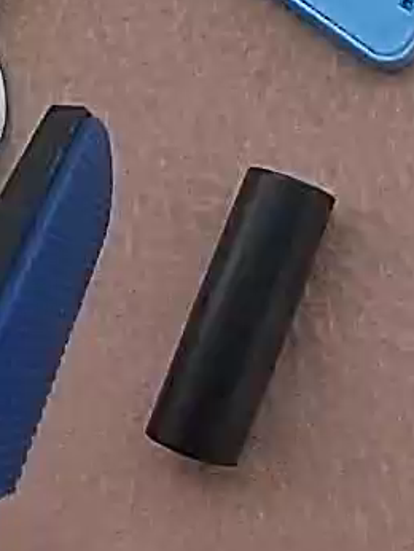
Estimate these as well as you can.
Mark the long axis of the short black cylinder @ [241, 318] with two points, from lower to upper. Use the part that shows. [191, 458] and [291, 176]
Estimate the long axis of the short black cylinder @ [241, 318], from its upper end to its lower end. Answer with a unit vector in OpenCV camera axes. x=-0.34, y=0.94, z=0.04
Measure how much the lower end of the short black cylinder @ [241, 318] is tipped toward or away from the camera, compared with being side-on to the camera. 4 deg away from the camera.
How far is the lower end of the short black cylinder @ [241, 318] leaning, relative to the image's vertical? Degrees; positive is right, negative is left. -20
